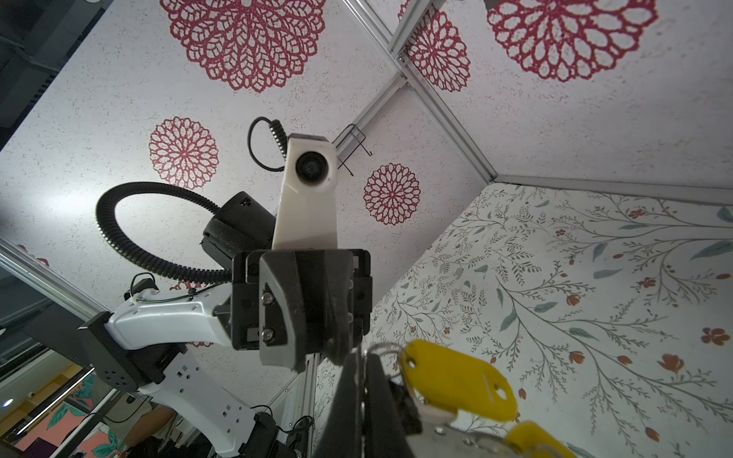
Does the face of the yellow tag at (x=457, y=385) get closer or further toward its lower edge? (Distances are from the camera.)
Closer
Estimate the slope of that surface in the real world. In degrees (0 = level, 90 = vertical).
67 degrees
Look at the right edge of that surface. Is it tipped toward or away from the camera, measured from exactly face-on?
Away from the camera
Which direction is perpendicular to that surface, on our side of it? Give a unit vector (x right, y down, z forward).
(0.36, -0.77, -0.53)
